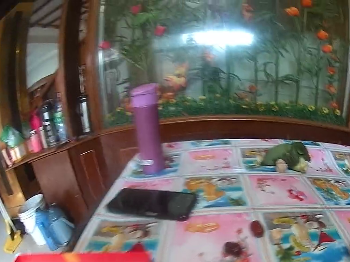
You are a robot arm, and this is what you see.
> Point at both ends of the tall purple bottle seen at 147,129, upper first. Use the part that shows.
143,84 and 154,173
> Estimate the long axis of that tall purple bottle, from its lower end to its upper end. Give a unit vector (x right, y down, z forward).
(-0.10, -0.97, -0.23)
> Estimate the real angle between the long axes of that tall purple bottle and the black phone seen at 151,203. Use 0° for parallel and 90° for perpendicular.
87°.
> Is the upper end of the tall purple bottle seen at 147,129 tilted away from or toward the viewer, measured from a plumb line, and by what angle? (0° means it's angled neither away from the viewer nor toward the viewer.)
Toward by 1°.
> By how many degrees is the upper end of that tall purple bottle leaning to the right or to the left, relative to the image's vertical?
Left by 7°.
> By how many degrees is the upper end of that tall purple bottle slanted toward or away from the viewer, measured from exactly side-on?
Toward by 12°.
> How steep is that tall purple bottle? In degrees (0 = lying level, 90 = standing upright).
89°.
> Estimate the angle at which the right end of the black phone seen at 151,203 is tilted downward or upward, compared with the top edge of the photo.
Down by 5°.
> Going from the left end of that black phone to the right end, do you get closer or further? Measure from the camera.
Closer.
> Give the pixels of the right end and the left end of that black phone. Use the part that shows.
195,208 and 107,200
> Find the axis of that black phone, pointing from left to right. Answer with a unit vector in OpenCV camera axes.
(0.94, 0.03, -0.34)
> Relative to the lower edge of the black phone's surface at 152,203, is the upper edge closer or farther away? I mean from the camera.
Farther away.
